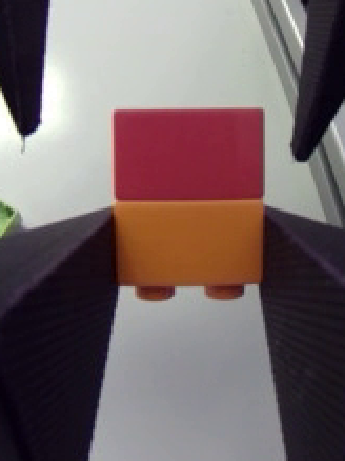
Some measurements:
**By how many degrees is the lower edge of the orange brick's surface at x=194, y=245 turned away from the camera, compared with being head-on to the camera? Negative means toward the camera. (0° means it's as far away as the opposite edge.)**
17

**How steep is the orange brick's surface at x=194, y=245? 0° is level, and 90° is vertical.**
32 degrees

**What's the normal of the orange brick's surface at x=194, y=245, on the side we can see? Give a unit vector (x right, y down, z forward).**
[-0.03, 0.27, -0.96]

